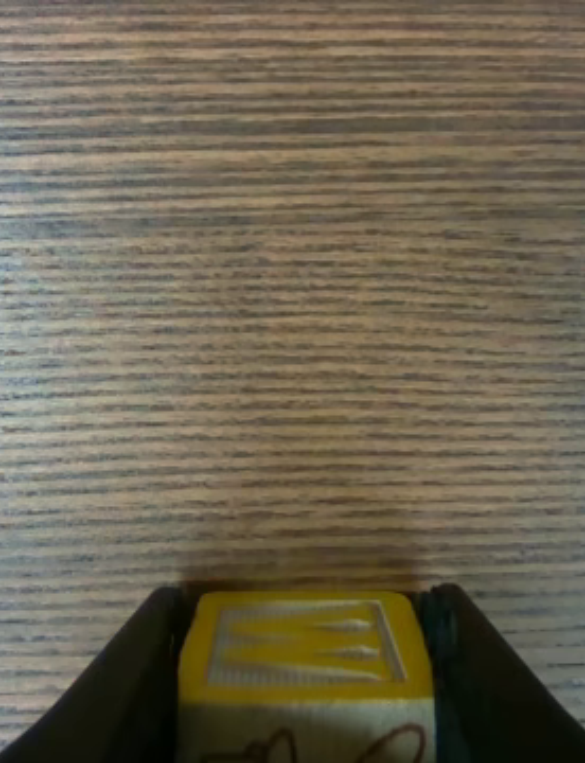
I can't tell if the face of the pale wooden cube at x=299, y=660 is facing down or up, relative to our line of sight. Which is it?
up
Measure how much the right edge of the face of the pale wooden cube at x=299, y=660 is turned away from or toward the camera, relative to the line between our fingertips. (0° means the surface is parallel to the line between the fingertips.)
toward by 1 deg
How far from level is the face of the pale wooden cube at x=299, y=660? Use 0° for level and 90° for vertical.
89 deg
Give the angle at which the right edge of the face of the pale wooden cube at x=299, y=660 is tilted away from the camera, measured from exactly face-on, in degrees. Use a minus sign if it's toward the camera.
-2
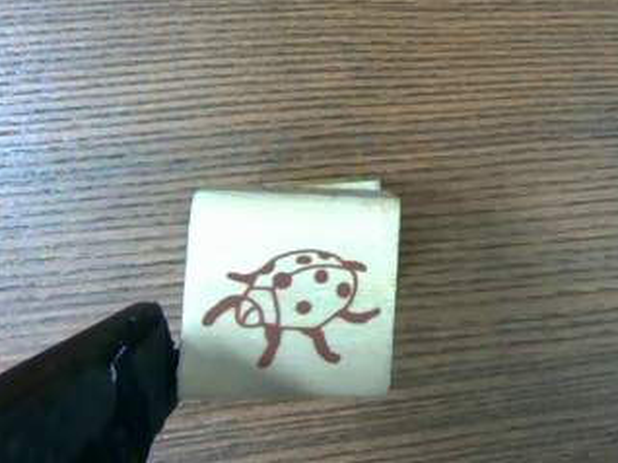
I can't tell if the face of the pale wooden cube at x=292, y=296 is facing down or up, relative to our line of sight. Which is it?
down
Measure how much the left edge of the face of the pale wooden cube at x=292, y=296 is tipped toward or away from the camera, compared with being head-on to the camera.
away by 7 deg
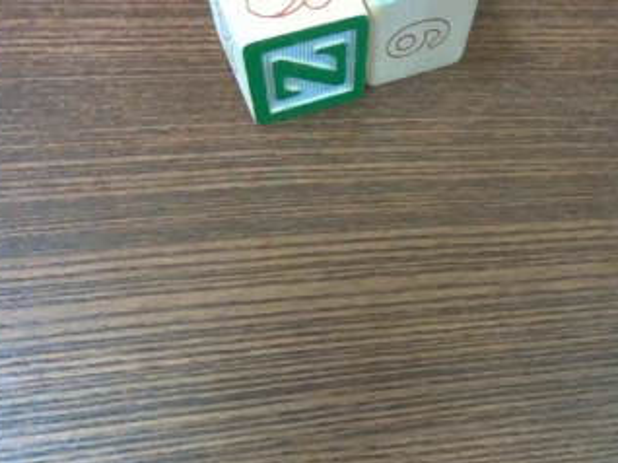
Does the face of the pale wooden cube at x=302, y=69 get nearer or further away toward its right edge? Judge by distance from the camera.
further away
